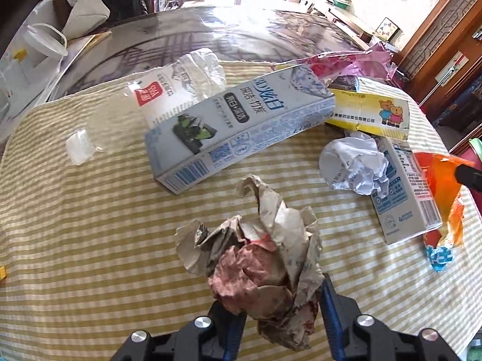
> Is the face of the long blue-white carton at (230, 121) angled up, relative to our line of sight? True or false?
true
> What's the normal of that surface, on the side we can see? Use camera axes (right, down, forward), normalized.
[-0.15, -0.38, -0.91]
